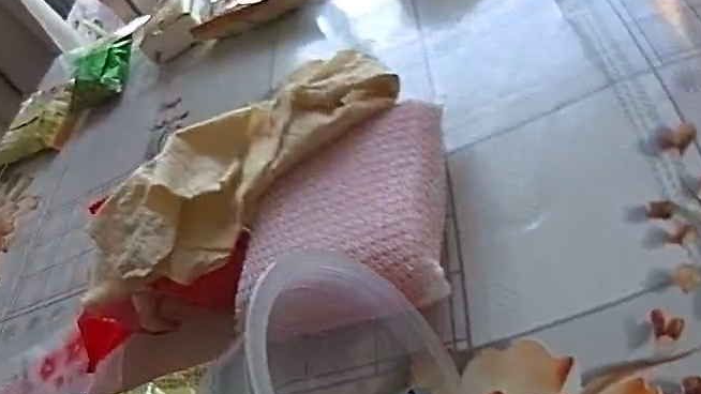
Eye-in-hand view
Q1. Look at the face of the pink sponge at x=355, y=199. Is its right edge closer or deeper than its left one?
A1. Closer

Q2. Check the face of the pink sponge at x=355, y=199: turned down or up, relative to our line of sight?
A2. Up

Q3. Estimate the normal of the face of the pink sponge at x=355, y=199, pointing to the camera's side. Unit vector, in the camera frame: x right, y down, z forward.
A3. x=-0.43, y=-0.62, z=-0.65

